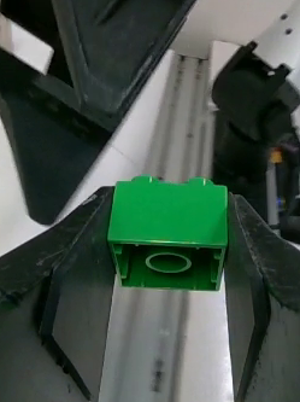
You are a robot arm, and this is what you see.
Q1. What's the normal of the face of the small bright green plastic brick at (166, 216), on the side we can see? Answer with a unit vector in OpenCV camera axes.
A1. x=-0.04, y=-0.45, z=-0.89

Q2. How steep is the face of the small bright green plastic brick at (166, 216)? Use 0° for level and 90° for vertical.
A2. 17°

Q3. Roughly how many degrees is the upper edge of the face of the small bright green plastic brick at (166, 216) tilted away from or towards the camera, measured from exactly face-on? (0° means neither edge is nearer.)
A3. Away from the camera by 25°

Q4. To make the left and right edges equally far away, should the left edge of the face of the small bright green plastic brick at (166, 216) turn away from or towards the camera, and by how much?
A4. 0°

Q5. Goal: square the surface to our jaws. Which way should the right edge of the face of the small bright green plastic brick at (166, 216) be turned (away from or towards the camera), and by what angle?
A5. Turn it towards the camera by 2°

